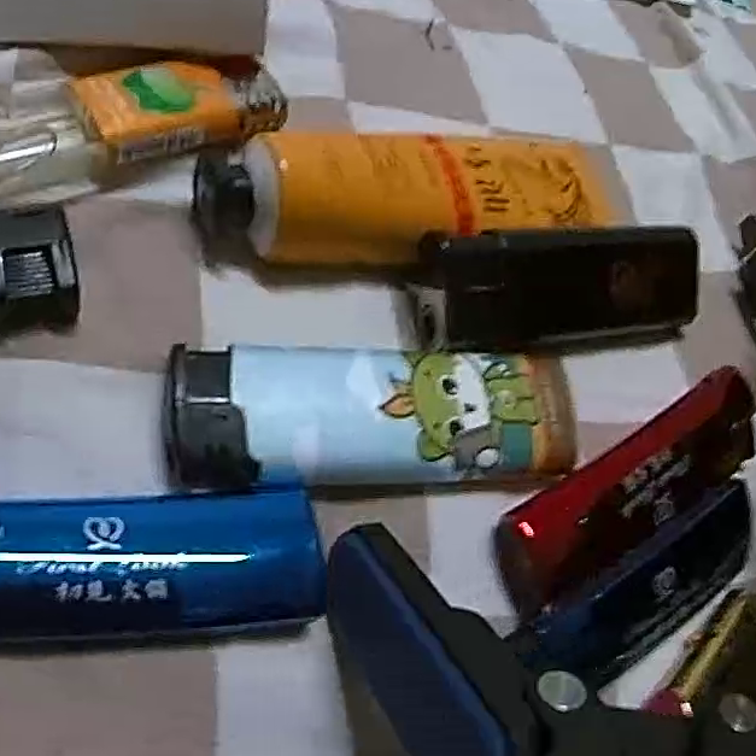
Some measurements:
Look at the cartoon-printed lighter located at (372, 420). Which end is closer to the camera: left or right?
left
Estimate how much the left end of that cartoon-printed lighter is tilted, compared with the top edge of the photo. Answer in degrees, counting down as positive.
-2
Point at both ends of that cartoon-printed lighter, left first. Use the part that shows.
(165, 412) and (575, 423)
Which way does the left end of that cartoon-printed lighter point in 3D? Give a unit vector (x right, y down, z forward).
x=-0.91, y=-0.04, z=-0.41
